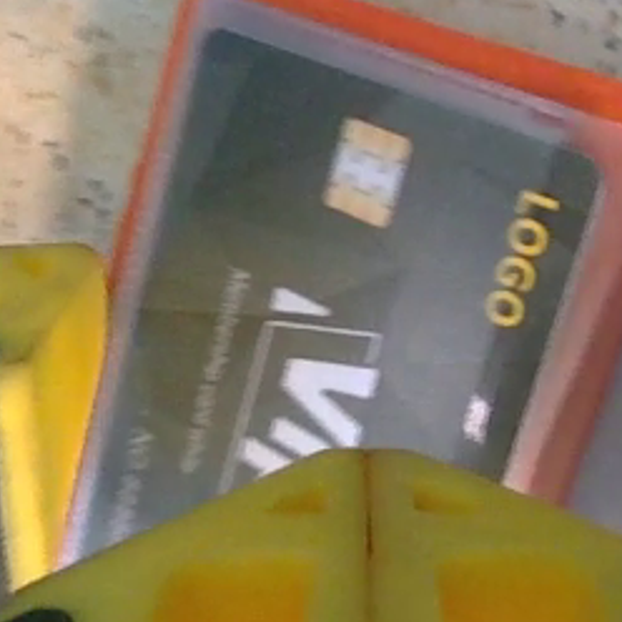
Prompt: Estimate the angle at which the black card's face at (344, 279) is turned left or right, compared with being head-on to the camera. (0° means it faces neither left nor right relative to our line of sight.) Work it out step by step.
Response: Normal (right, down, forward): x=-0.55, y=0.10, z=-0.83
Result: Left by 32 degrees

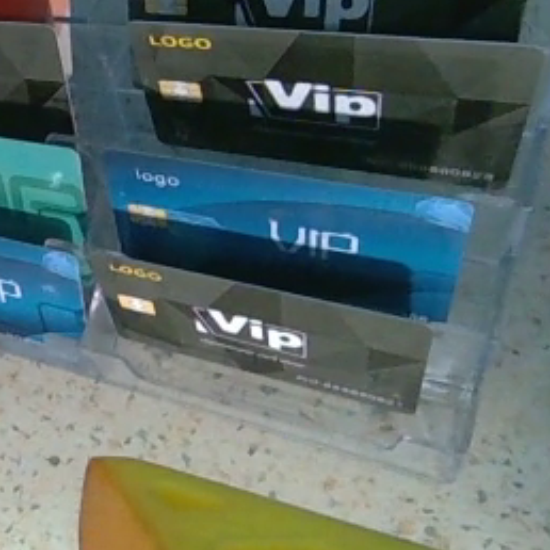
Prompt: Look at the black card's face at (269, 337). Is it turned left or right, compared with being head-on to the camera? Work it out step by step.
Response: Normal (right, down, forward): x=-0.25, y=0.83, z=-0.49
Result: Left

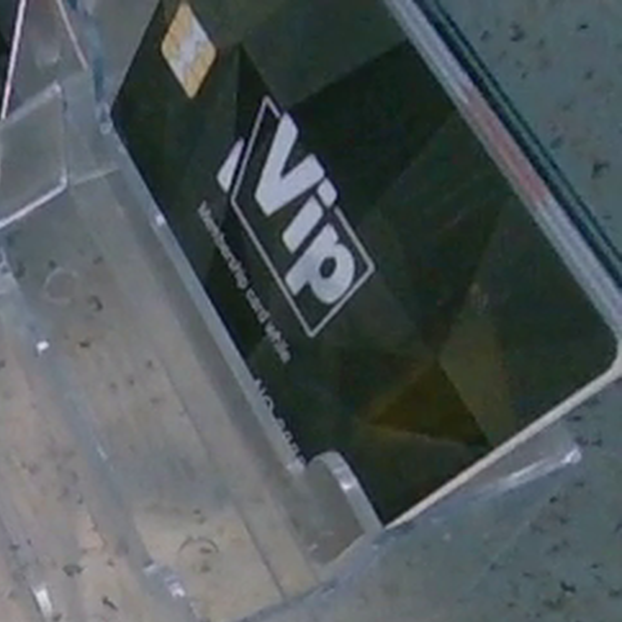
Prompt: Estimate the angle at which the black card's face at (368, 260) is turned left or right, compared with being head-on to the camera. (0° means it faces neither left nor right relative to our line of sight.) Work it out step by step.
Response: Normal (right, down, forward): x=-0.75, y=0.17, z=-0.64
Result: Left by 46 degrees

